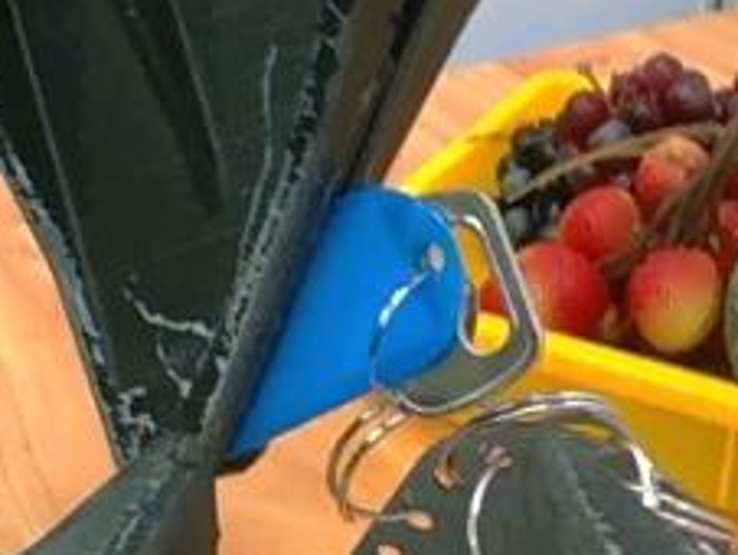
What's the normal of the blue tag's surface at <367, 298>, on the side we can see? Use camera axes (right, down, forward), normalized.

(-0.35, 0.05, -0.94)

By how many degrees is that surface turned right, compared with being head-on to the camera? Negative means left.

-20

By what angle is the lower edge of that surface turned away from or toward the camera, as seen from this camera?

away by 4°

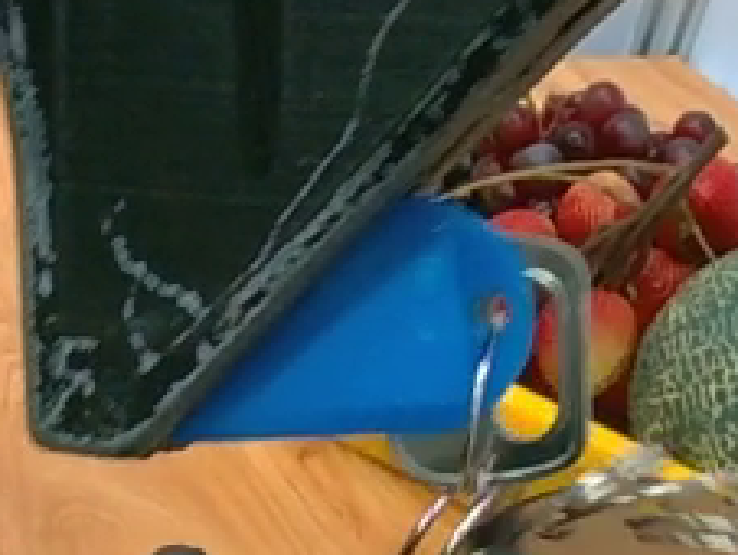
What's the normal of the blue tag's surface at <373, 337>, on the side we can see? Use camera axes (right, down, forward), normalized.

(-0.14, 0.16, -0.98)

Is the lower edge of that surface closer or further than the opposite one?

further

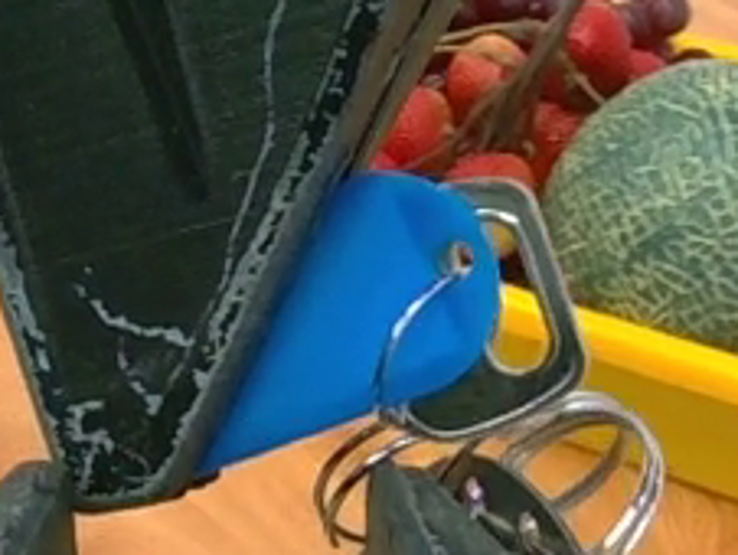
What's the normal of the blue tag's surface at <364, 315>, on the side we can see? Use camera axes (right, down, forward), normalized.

(-0.16, 0.13, -0.98)

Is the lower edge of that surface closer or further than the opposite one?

further

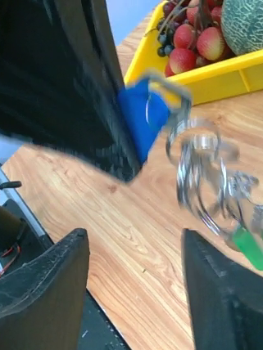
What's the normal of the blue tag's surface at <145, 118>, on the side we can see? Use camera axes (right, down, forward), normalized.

(-0.25, 0.64, -0.73)

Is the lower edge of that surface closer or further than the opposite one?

further

